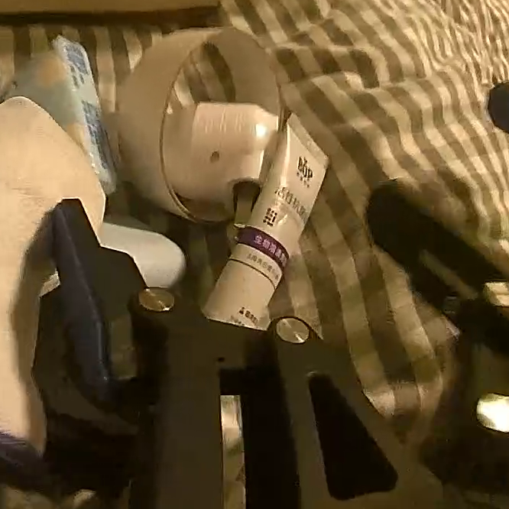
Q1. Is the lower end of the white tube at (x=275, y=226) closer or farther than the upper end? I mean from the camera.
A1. Closer.

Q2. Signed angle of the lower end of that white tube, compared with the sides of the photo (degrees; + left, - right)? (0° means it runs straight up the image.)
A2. 22

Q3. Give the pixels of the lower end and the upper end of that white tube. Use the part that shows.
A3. (x=227, y=327) and (x=312, y=121)

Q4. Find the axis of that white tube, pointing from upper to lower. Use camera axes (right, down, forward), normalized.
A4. (-0.38, 0.86, -0.33)

